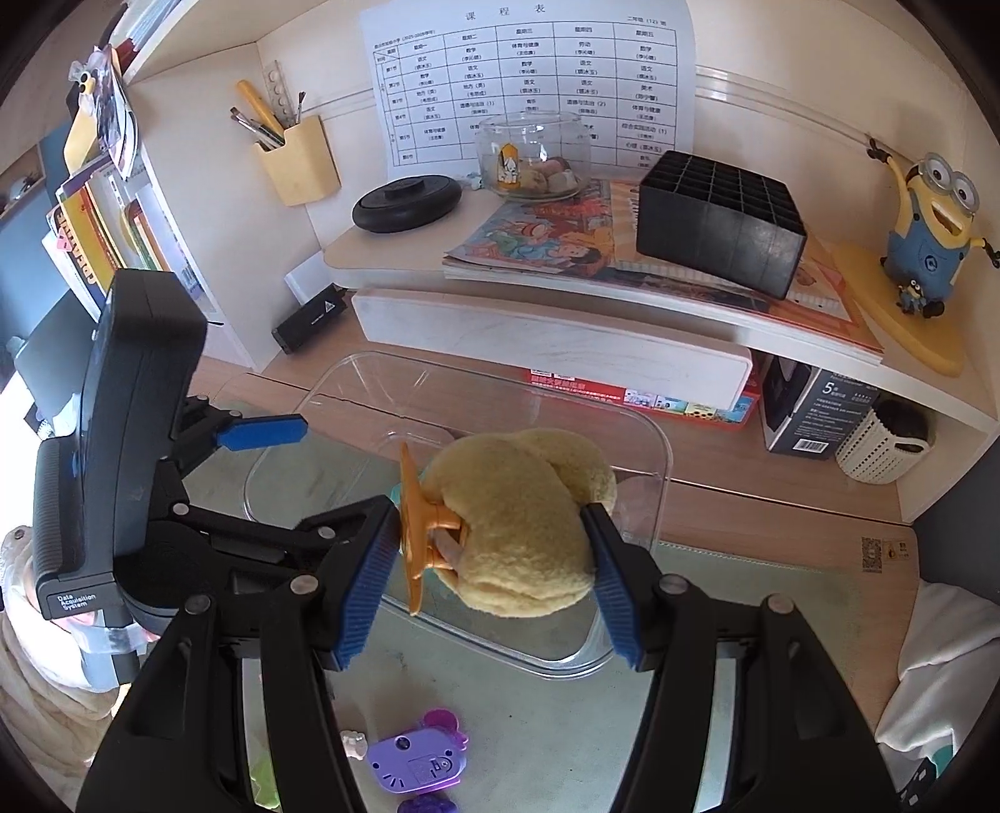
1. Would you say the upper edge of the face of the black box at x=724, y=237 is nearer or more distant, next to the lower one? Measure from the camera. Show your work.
Normal (right, down, forward): [-0.49, 0.72, -0.50]
Result: Nearer
